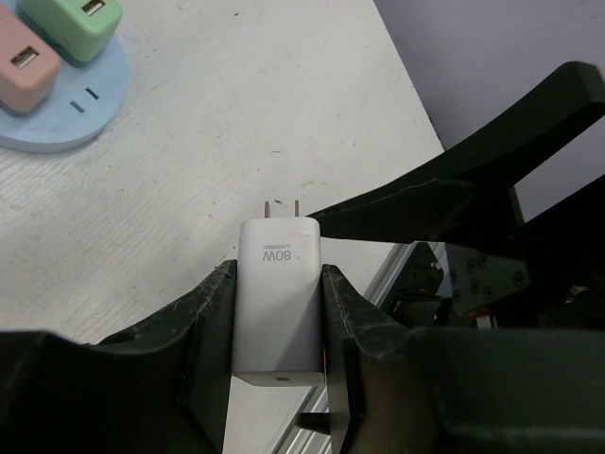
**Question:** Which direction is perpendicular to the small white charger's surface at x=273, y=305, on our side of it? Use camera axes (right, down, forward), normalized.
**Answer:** (-0.06, -0.42, -0.91)

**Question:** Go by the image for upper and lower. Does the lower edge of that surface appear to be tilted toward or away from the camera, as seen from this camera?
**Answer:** Toward

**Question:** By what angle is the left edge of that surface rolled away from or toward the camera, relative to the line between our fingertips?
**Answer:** Away by 4 deg

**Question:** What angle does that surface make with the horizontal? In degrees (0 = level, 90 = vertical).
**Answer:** 48 deg

